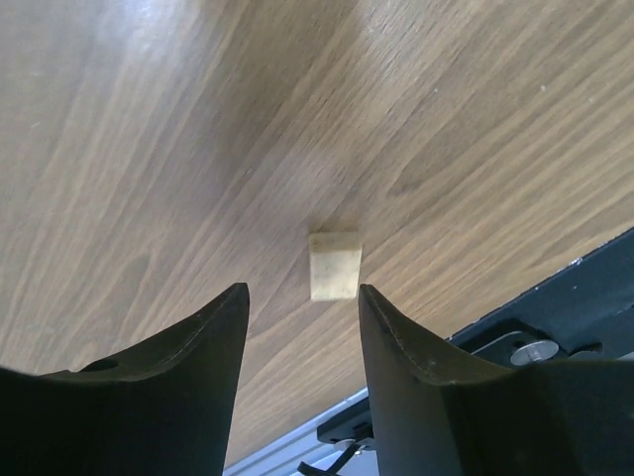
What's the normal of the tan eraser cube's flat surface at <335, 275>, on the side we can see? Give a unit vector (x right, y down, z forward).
[0.07, 0.68, -0.73]

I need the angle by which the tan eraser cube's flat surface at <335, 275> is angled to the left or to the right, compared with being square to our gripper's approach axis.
4° right

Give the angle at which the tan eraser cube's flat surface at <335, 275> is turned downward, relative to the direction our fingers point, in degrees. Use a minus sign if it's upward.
-7

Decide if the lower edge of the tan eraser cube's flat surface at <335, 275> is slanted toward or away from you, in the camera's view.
away

